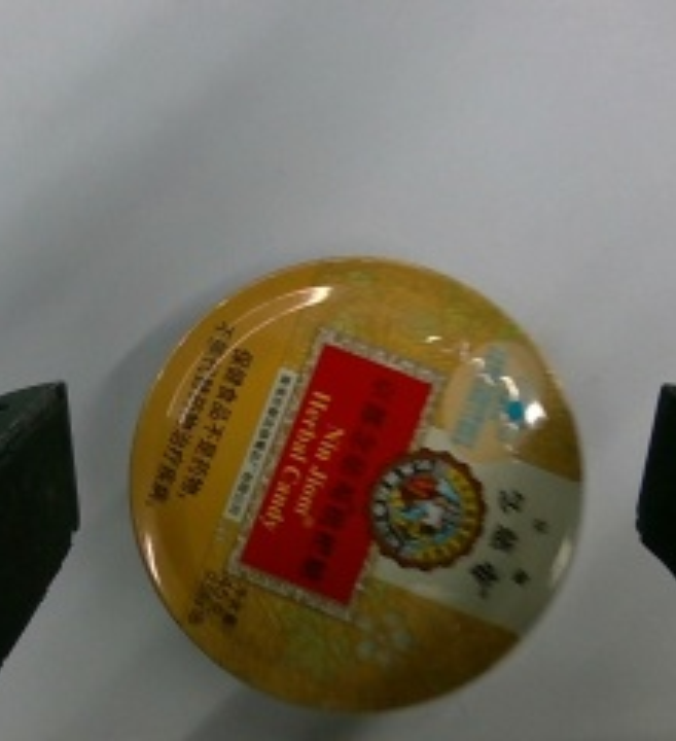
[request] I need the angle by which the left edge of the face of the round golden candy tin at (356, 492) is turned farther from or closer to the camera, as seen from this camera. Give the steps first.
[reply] Normal (right, down, forward): x=0.03, y=-0.01, z=-1.00
Result: 3° closer
